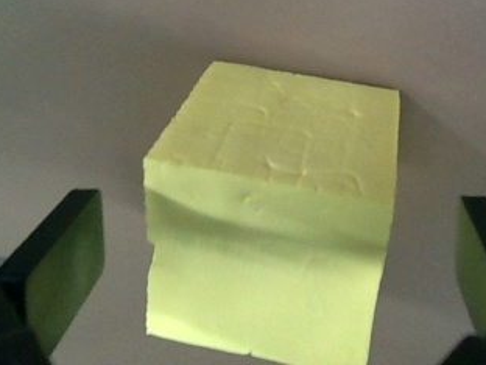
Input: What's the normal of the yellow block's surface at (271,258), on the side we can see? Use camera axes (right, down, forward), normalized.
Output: [-0.22, 0.57, -0.79]
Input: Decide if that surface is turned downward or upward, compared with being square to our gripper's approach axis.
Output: down
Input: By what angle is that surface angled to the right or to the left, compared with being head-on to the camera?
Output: left by 14°
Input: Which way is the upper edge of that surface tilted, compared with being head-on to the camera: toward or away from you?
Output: toward
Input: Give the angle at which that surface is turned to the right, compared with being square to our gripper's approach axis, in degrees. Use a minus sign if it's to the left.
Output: -7
